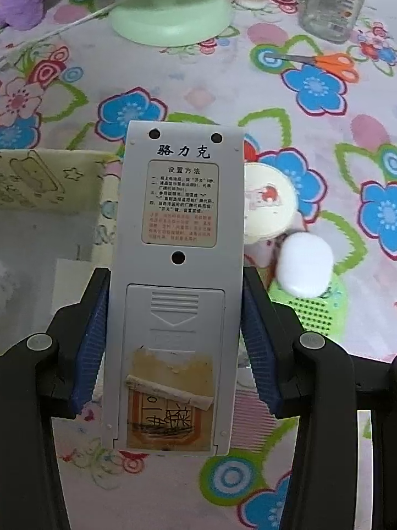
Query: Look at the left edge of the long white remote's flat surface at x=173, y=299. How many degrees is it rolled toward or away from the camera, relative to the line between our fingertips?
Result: away by 1 deg
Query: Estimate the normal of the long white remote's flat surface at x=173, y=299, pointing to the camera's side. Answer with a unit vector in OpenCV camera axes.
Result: (0.05, -0.10, -0.99)
